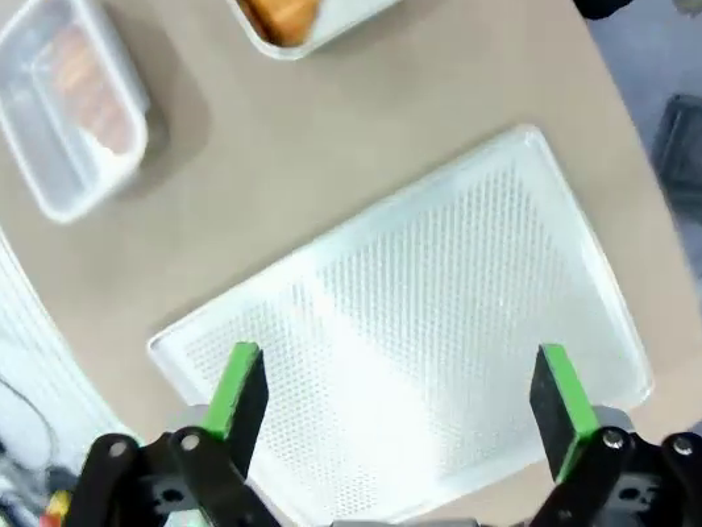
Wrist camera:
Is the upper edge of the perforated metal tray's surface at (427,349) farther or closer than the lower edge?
Closer.
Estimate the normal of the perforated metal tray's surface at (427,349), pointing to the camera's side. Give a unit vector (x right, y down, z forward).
x=-0.10, y=0.29, z=-0.95
